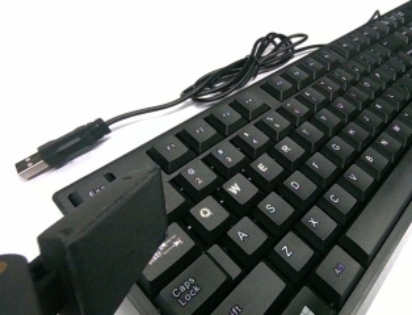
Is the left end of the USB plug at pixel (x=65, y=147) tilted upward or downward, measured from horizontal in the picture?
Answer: Down
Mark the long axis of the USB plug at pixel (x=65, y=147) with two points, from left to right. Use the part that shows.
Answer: (x=19, y=174) and (x=105, y=124)
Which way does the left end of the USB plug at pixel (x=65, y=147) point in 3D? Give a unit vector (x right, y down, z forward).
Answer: [-0.75, 0.60, -0.30]
